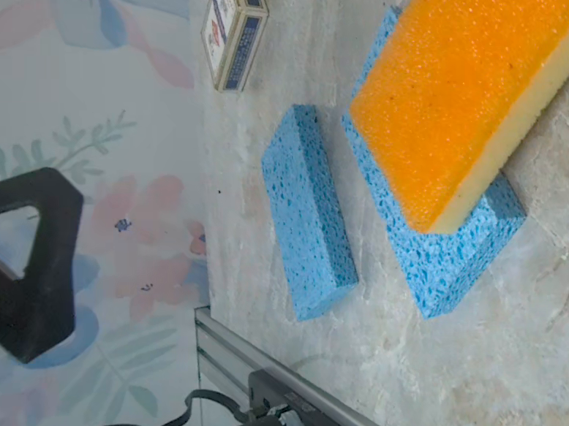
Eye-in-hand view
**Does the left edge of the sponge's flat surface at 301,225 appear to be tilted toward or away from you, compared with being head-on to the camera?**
Away

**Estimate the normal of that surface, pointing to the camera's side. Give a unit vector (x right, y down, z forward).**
[-0.94, 0.08, -0.32]

